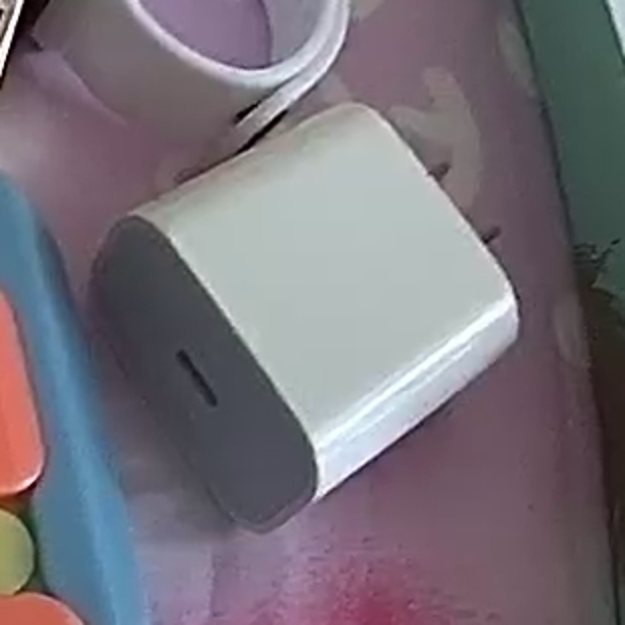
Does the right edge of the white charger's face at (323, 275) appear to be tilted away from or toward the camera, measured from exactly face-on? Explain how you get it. Normal (right, down, forward): [0.43, -0.44, -0.79]
Result: Away
